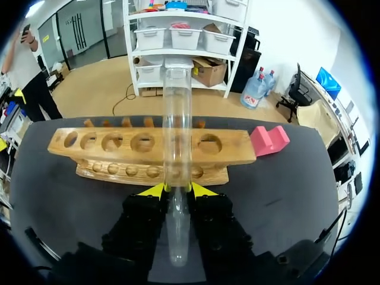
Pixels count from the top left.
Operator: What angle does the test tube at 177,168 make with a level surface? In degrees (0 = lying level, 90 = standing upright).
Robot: 29°.
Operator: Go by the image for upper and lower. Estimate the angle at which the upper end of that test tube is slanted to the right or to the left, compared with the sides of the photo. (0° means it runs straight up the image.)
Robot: 0°.
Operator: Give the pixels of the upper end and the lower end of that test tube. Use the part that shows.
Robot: 179,68 and 178,266
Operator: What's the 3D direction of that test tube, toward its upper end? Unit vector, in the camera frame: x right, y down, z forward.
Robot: (0.01, -1.00, 0.05)
